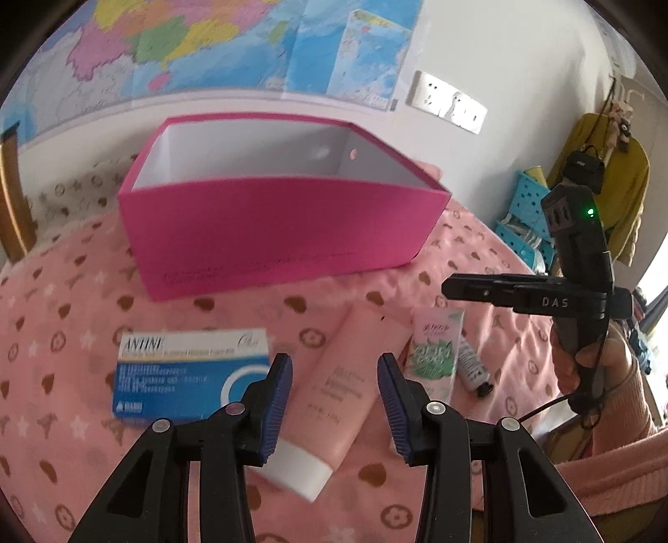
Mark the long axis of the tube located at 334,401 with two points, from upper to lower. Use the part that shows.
377,309 and 288,490
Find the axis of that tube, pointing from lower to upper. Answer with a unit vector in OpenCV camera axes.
(0.37, -0.42, 0.83)
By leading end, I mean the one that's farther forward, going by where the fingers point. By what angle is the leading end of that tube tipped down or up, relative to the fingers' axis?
Up by 17°.
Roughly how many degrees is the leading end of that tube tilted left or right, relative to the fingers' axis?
Right by 22°.
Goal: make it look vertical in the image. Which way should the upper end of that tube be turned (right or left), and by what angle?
Turn it left by 26°.
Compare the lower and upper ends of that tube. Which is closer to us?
Lower.
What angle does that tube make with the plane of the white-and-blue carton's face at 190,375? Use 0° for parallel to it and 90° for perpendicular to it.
8°.
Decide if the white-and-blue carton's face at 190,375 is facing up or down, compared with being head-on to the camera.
Up.
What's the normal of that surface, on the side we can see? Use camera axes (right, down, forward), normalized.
(0.24, -0.73, -0.64)
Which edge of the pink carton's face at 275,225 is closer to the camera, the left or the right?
Left.
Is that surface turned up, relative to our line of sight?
No.
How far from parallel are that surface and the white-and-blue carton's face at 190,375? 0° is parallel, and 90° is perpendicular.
88°.
